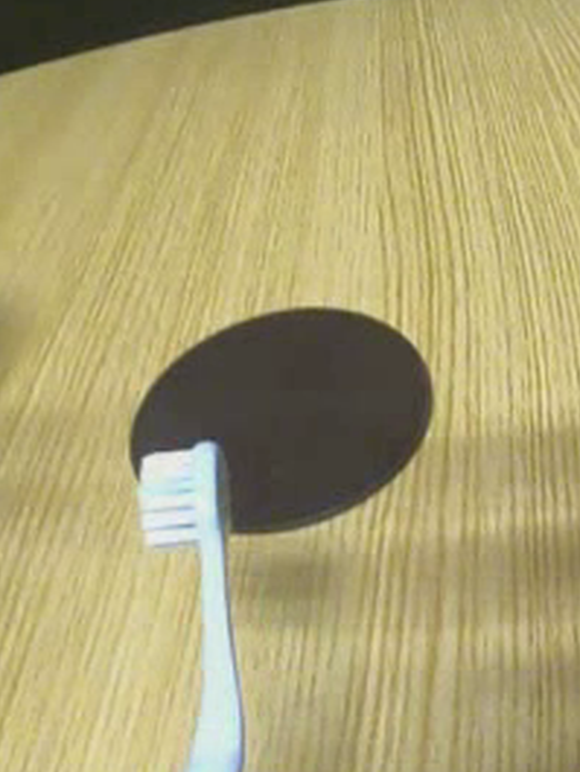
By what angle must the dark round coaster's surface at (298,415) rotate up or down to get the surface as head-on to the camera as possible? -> Turn it 44° down
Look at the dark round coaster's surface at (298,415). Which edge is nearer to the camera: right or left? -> The right edge
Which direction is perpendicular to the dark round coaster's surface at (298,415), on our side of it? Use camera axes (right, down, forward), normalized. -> [-0.23, -0.70, -0.68]
